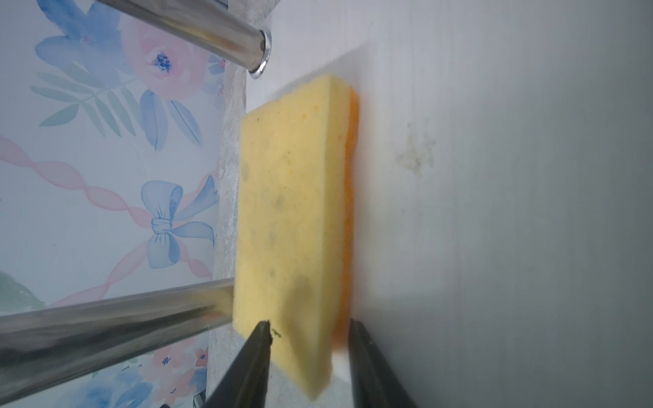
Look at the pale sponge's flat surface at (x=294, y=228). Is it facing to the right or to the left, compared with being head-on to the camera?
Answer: To the left
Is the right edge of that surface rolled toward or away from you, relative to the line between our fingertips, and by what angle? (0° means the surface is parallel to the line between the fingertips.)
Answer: 45° toward me
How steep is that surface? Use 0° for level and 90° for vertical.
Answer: 4°
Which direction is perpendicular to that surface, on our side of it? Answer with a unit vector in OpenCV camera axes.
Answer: [-0.65, -0.06, -0.76]
